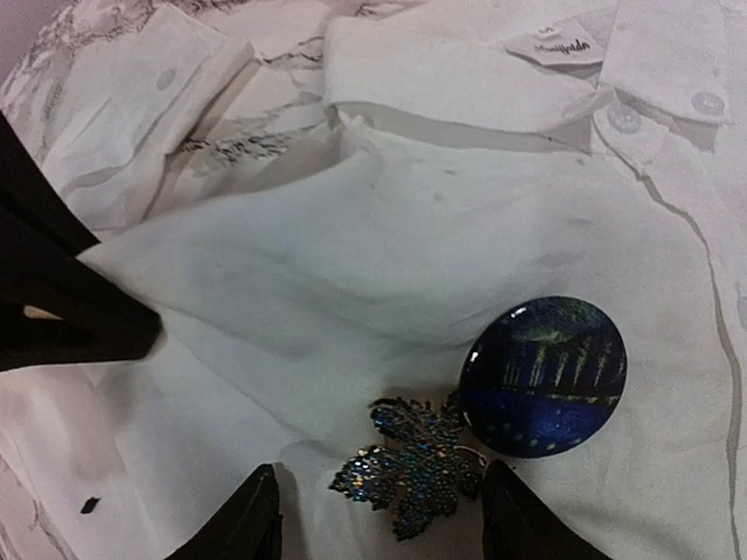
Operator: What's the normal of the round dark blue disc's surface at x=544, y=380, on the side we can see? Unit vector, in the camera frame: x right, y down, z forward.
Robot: x=-0.19, y=-0.10, z=-0.98
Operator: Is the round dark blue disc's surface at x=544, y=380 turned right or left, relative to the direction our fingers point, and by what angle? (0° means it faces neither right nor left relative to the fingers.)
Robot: 12 degrees left.
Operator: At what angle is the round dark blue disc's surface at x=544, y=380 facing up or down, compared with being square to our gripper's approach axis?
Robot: 31 degrees up.
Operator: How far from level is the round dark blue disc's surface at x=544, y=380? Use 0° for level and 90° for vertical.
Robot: 8 degrees.
